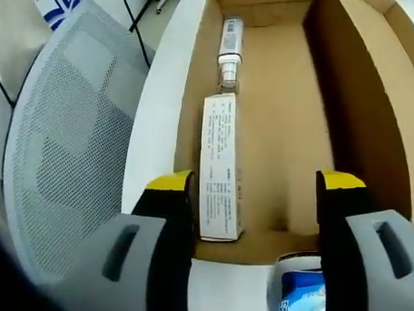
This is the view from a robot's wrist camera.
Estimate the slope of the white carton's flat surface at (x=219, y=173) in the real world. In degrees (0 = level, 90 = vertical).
2°
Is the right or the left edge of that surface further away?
The left edge
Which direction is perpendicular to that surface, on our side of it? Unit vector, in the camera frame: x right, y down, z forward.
(-0.29, -0.22, -0.93)
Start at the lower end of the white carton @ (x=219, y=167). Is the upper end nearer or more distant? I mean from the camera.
More distant
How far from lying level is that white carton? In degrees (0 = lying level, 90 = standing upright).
0°
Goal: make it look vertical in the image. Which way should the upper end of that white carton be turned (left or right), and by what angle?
Turn it right by 1°
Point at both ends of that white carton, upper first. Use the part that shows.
(x=220, y=93) and (x=222, y=240)
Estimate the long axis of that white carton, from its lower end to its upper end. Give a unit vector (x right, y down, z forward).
(0.03, -0.98, 0.21)
